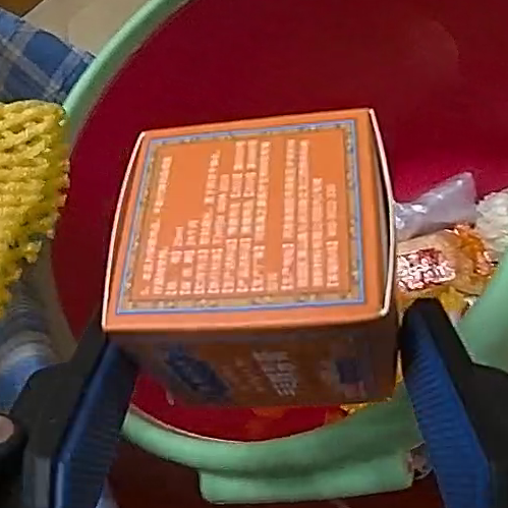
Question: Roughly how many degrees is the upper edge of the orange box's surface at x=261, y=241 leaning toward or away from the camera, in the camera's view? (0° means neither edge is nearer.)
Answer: Away by 30 degrees.

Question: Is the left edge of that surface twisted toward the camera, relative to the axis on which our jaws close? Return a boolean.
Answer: False

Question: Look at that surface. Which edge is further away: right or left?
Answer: Left.

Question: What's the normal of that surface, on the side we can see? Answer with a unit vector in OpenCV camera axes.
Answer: [-0.22, -0.47, -0.86]

